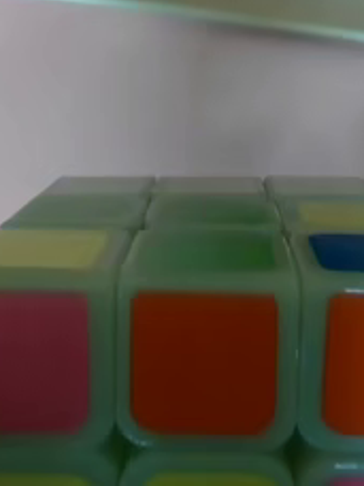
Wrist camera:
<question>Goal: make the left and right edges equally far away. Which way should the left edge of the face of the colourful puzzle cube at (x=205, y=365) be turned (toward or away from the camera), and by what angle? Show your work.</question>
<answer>Normal (right, down, forward): [-0.04, 0.29, -0.96]
Result: 0 degrees</answer>
